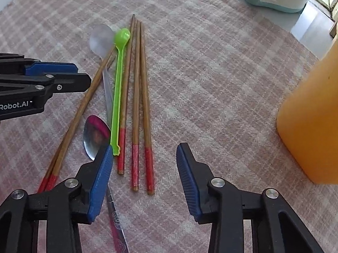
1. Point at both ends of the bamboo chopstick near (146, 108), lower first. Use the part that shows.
(151, 194) and (141, 22)
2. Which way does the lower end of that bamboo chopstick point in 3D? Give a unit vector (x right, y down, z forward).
[0.09, 0.96, -0.26]
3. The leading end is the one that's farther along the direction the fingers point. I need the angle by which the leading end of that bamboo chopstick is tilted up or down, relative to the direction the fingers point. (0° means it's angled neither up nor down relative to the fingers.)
51 degrees up
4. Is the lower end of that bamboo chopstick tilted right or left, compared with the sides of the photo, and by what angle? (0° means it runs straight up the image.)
3 degrees right
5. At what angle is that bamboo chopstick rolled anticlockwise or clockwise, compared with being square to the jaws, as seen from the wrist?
4 degrees anticlockwise
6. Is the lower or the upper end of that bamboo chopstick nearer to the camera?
lower
